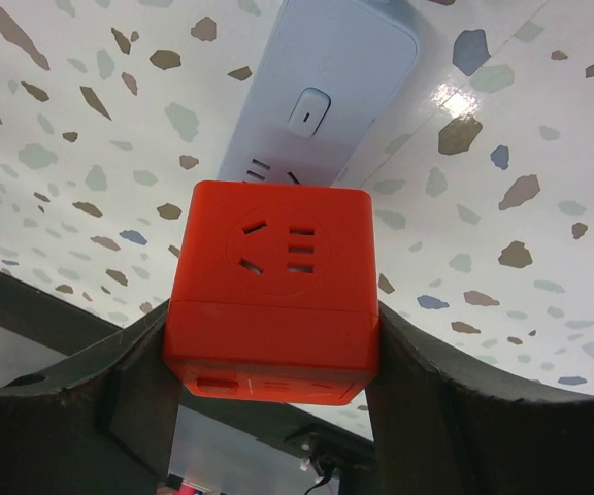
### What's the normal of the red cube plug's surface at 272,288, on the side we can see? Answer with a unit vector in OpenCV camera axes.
[0.08, -0.45, -0.89]

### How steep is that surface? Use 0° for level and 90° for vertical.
74 degrees

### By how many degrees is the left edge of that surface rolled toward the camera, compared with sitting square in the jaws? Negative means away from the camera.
2

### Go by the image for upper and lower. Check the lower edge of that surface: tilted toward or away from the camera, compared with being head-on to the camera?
toward

